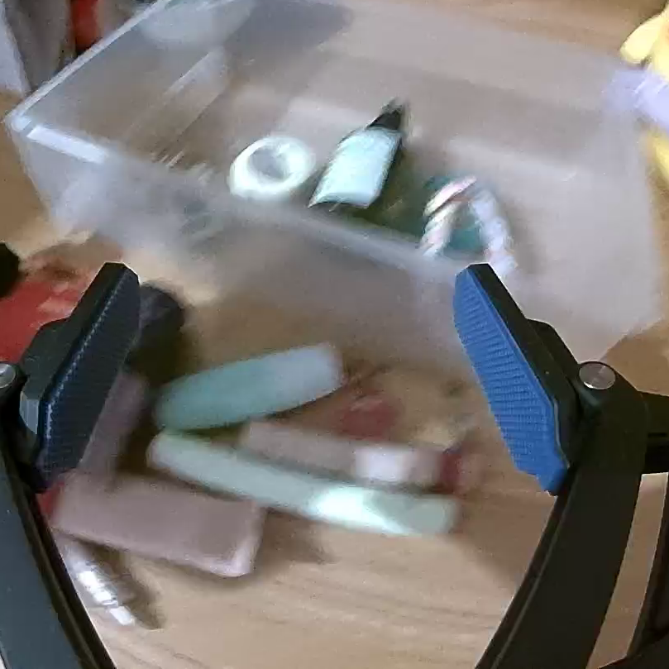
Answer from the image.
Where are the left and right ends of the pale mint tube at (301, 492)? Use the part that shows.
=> (151, 441) and (455, 523)
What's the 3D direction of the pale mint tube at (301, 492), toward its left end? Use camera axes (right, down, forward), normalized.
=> [-0.97, -0.24, 0.09]
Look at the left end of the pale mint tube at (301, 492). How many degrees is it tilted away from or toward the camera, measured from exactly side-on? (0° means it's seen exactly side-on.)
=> 4 deg away from the camera
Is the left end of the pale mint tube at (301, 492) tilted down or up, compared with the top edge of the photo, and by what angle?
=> 15 deg up
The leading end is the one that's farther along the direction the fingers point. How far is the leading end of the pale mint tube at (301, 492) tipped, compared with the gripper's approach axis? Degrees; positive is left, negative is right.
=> 73
